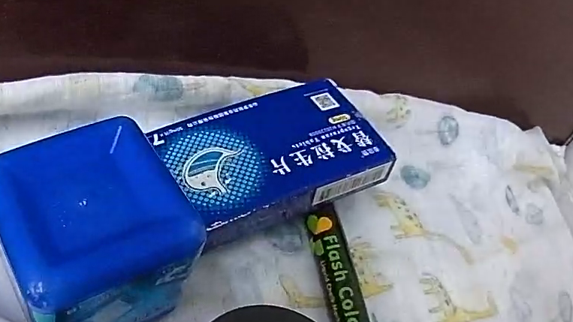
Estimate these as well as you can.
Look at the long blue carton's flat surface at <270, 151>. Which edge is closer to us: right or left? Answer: Left
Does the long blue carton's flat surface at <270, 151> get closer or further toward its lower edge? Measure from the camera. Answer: Closer
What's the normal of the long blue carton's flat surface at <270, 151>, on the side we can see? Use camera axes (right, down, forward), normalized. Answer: (0.16, -0.64, -0.76)
